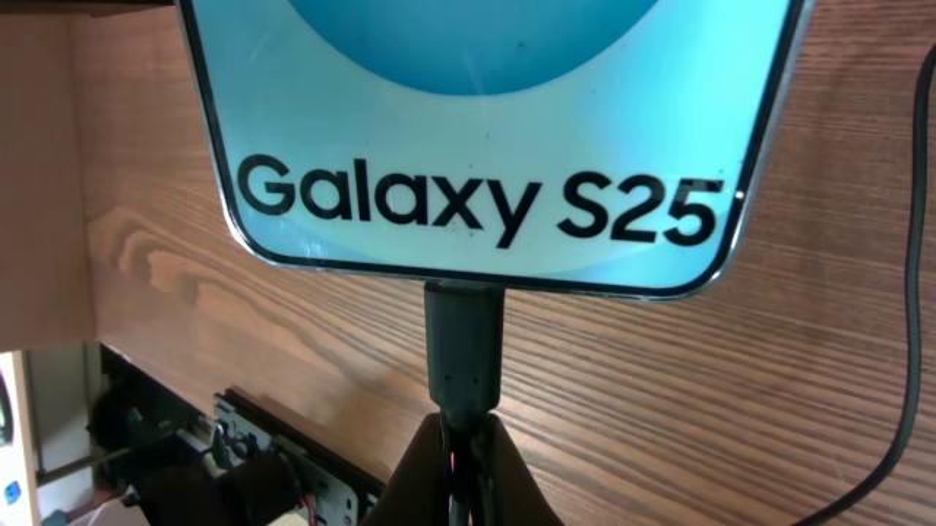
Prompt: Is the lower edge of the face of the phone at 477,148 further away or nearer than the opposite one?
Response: further away

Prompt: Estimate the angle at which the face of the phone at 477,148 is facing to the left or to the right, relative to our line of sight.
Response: 7° left

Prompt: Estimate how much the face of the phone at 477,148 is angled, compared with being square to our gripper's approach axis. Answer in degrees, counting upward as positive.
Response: 0

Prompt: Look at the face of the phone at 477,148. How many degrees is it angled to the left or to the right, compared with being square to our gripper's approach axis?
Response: 8° left

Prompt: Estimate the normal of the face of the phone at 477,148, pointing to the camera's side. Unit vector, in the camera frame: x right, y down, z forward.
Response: [-0.14, 0.41, -0.90]

